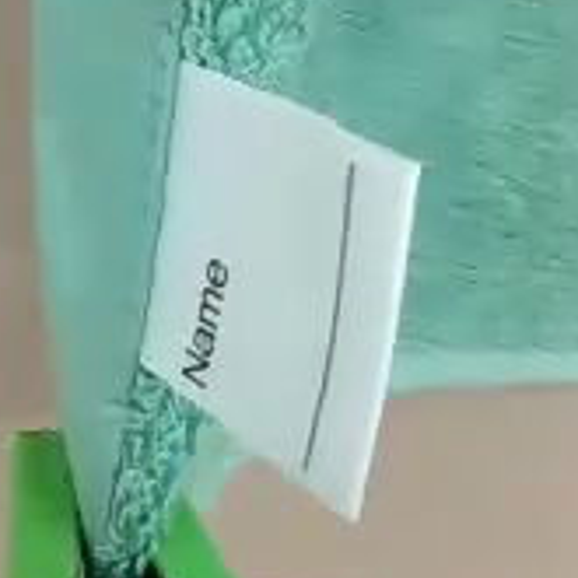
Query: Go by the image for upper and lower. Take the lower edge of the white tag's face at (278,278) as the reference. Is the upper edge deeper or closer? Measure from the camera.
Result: closer
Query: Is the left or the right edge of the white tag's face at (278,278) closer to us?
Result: right
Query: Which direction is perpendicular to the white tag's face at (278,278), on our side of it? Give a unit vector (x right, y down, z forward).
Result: (-0.61, 0.14, -0.78)
